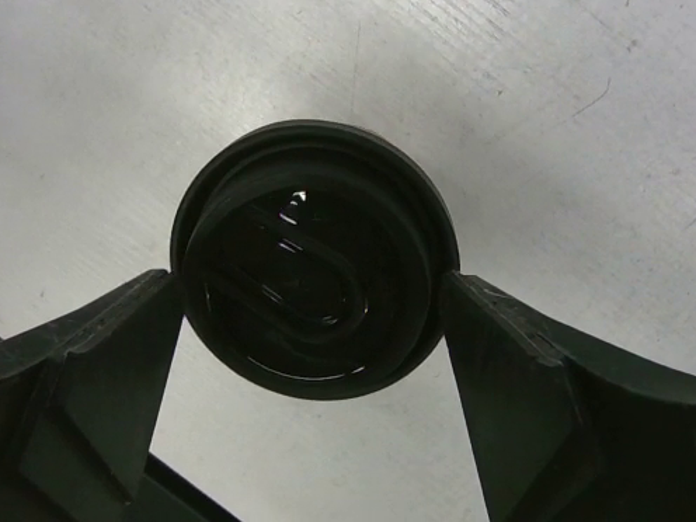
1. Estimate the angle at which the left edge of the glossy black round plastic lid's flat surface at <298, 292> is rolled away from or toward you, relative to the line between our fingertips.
8° away
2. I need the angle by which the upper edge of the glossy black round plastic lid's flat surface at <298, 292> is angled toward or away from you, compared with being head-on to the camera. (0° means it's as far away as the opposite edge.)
29° toward
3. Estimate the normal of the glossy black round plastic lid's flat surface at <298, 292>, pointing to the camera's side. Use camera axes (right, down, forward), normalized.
(-0.07, 0.43, -0.90)
